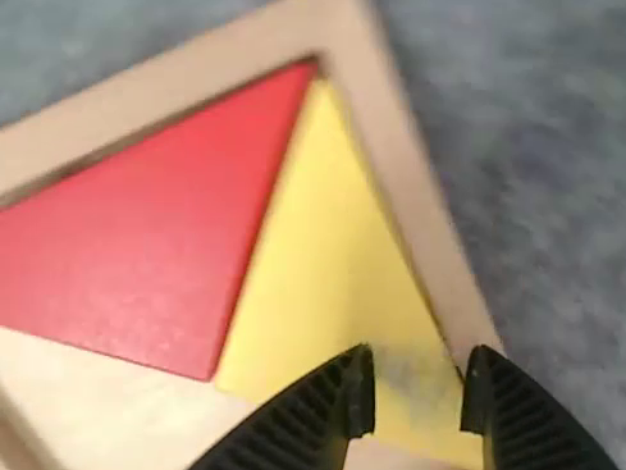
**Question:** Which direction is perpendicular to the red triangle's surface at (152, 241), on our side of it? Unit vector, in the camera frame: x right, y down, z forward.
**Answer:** [-0.10, 0.26, -0.96]

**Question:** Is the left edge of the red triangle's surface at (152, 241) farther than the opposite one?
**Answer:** yep

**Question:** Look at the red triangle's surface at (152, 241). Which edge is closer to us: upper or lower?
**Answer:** upper

